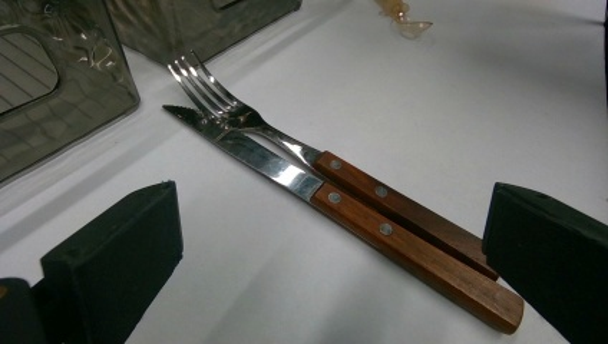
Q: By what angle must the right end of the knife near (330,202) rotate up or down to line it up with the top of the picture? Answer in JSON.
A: {"turn": "up", "degrees": 32}
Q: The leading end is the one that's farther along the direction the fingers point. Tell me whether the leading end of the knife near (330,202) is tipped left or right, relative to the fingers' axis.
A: left
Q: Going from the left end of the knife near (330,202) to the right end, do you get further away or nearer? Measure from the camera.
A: nearer
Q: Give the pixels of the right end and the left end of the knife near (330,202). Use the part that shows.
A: (521,320) and (167,101)
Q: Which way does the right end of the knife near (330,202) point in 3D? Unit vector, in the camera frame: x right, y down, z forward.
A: [0.81, 0.48, -0.34]
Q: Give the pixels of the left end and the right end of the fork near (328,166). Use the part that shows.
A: (164,72) and (504,267)
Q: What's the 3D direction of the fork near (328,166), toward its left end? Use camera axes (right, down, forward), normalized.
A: [-0.80, -0.48, 0.35]
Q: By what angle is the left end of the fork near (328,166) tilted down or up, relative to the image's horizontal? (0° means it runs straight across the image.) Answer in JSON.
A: {"direction": "up", "degrees": 30}
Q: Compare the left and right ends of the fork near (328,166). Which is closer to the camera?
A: right
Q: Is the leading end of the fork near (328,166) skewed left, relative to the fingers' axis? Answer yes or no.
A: yes
